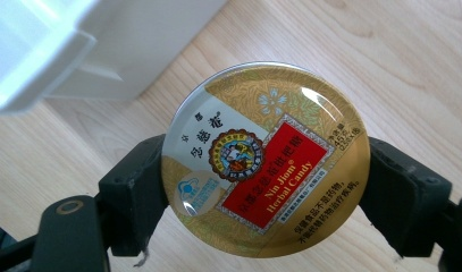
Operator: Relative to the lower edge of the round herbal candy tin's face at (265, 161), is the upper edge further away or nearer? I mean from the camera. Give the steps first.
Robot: Normal (right, down, forward): [-0.03, 0.27, -0.96]
Result: nearer
